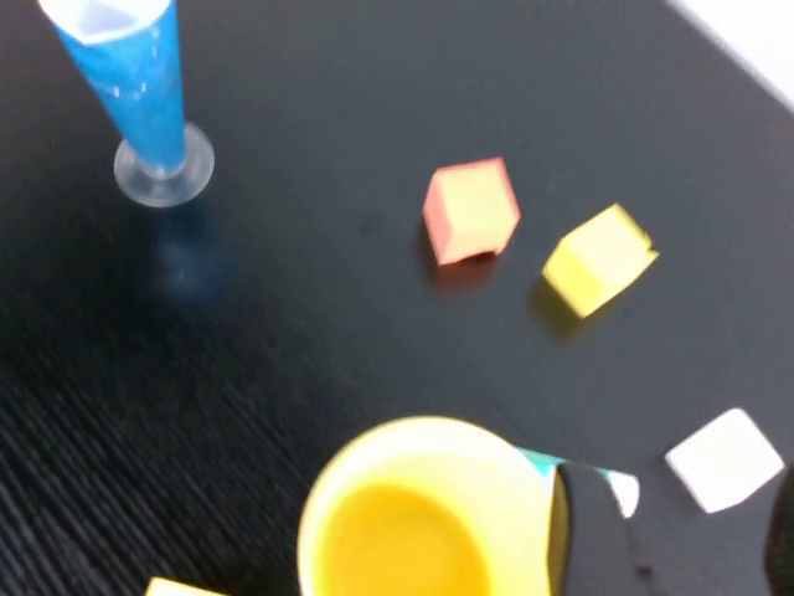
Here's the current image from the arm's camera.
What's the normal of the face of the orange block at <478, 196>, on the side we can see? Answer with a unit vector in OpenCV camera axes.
[0.12, -0.38, -0.92]
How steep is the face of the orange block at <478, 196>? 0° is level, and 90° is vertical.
2 degrees.
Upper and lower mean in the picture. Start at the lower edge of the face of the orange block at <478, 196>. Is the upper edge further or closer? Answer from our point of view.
Further.
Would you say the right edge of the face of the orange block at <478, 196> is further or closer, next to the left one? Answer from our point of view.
Further.
